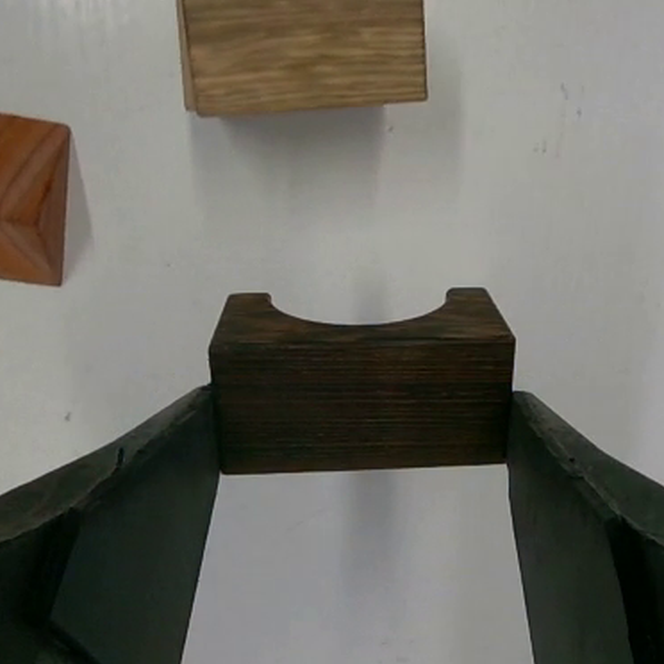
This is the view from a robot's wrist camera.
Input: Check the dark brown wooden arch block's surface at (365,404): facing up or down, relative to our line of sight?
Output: Down
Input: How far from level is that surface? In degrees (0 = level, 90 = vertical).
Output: 3°
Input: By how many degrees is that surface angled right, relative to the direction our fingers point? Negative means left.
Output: 5
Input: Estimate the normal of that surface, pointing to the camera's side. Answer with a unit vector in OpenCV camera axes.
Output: x=-0.01, y=0.35, z=-0.94
